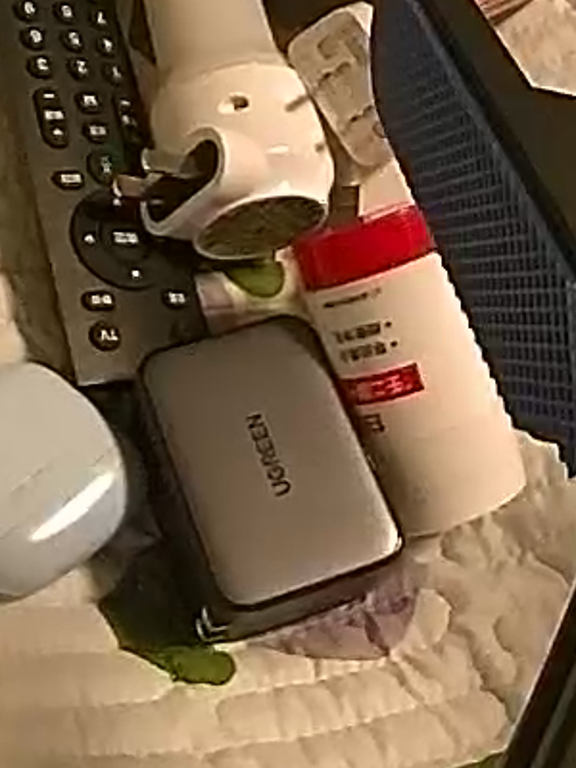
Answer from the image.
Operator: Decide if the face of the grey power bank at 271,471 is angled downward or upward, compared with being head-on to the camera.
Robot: up
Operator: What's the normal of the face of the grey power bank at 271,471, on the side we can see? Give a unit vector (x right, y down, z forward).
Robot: [0.10, -0.36, -0.93]
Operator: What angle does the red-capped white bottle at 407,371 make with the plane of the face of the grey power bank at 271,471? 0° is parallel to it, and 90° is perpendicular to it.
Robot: 25 deg
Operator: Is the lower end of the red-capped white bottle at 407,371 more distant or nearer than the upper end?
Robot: more distant
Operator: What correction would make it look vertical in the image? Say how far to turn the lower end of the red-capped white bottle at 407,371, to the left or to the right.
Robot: turn it 19 deg left
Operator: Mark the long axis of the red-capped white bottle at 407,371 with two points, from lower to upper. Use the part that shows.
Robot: 459,525 and 351,216
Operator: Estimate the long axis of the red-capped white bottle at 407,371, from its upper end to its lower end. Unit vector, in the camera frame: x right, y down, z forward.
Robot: [0.32, 0.94, 0.11]
